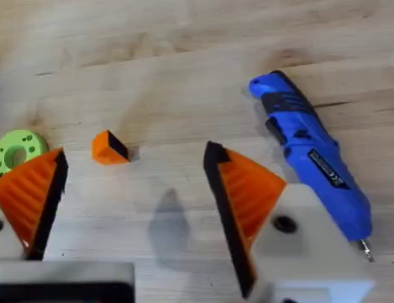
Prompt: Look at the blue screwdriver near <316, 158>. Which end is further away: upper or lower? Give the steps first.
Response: Ends: lower <377, 260>; upper <264, 72>
Axis, upper to lower (right, down, forward): x=0.36, y=0.87, z=-0.32
Result: The upper end

